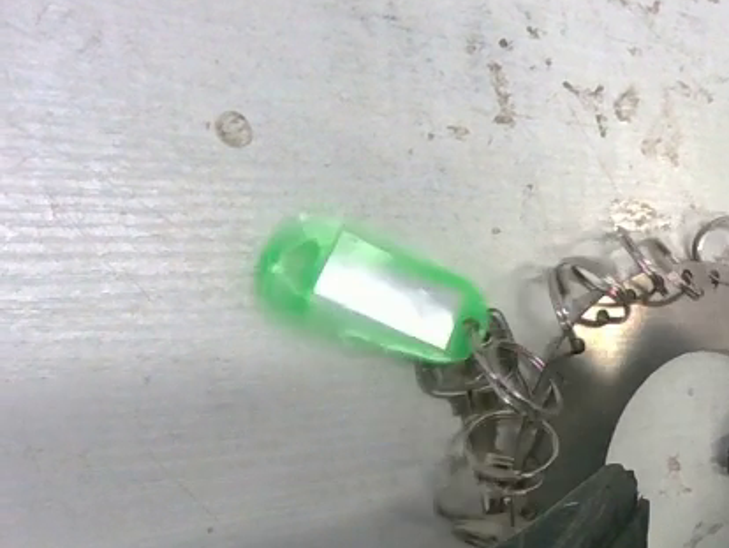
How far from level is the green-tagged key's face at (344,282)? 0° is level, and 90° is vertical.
3 degrees
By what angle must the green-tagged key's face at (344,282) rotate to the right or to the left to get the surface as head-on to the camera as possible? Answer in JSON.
{"turn": "left", "degrees": 12}
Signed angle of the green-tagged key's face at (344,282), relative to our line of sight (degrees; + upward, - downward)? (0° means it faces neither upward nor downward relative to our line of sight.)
5
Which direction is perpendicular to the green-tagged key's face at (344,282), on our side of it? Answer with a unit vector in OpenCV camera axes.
(0.24, -0.10, -0.97)
